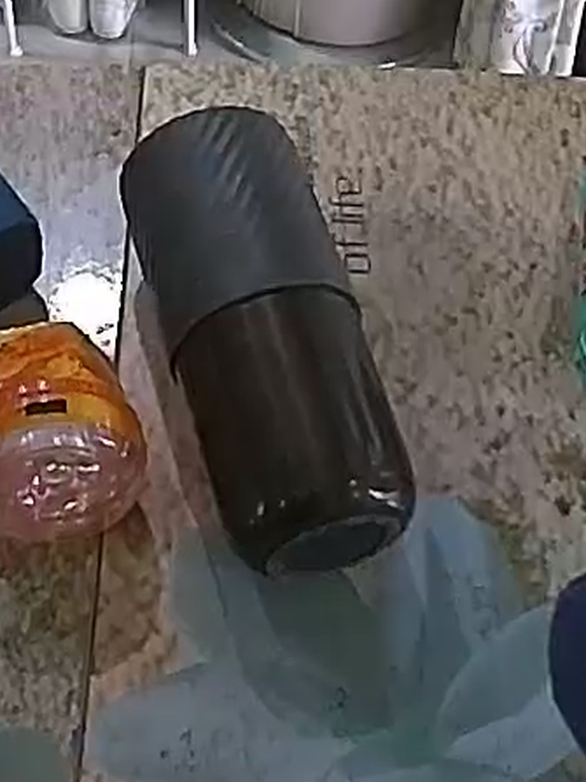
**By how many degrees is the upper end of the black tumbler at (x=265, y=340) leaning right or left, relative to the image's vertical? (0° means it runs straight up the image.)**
Left by 16 degrees

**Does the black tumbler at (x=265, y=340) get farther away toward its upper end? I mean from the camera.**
Yes

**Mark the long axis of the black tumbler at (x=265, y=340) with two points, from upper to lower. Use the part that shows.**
(x=197, y=111) and (x=328, y=569)

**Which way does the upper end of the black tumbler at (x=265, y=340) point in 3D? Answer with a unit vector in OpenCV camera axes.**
[-0.26, -0.88, 0.41]

